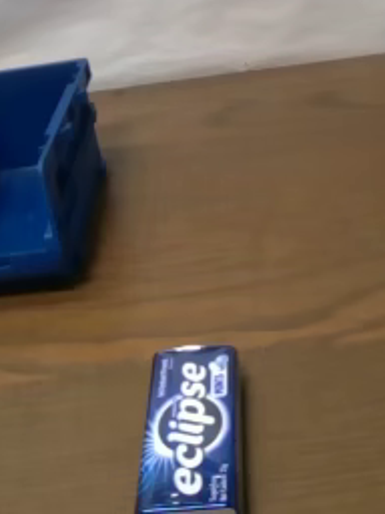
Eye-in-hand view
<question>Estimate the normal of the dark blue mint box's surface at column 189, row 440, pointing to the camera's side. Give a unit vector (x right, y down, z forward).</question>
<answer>[-0.15, -0.74, -0.66]</answer>
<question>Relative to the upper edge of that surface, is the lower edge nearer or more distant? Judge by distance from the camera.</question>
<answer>nearer</answer>
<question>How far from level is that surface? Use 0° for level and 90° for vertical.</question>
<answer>3°</answer>
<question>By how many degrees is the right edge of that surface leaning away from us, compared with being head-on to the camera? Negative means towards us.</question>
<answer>-10</answer>
